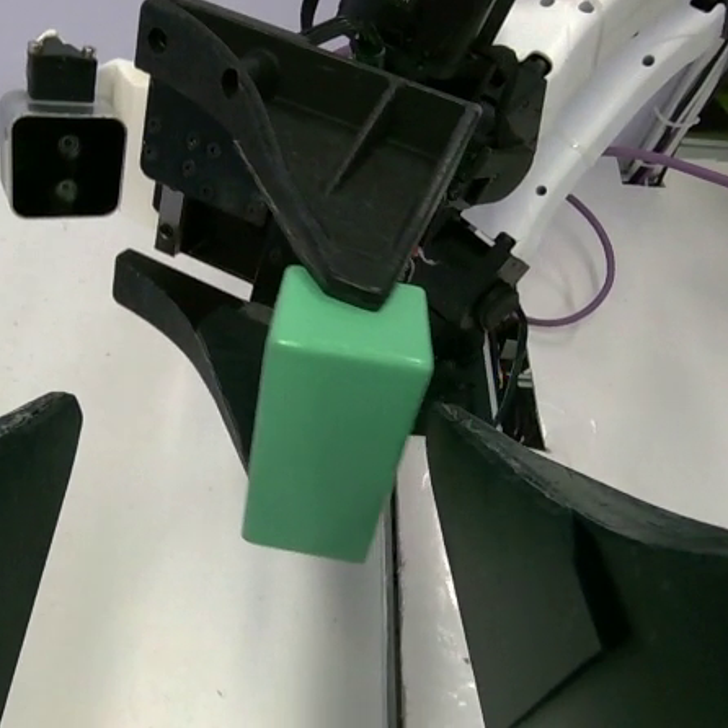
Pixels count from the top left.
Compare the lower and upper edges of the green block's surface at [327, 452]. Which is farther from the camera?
the lower edge
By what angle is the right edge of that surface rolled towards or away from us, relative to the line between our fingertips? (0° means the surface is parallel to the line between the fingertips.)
towards us by 7°
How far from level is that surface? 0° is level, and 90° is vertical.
69°
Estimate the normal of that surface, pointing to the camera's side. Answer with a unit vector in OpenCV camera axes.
[-0.02, 0.57, -0.82]
